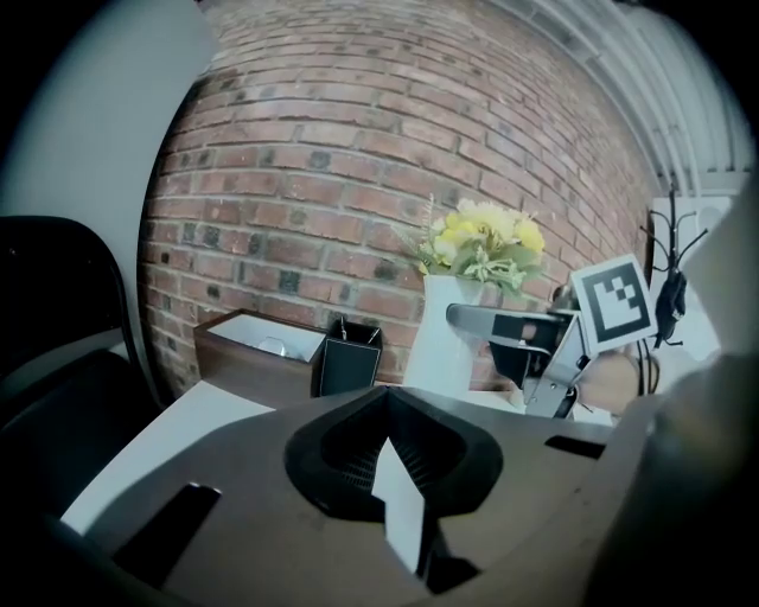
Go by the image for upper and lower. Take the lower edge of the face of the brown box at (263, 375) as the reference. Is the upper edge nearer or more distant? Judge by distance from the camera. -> nearer
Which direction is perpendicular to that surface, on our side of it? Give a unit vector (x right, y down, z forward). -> [0.05, 0.20, -0.98]
